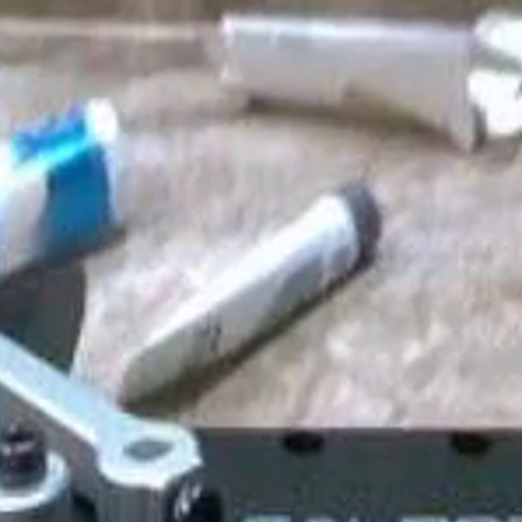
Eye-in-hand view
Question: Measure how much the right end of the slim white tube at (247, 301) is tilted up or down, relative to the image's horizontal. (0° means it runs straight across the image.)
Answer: up by 36°

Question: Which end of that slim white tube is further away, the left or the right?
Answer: right

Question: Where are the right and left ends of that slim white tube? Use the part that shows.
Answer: (377, 207) and (114, 397)

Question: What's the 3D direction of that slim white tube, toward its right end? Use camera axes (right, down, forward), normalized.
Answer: [0.75, -0.38, 0.54]

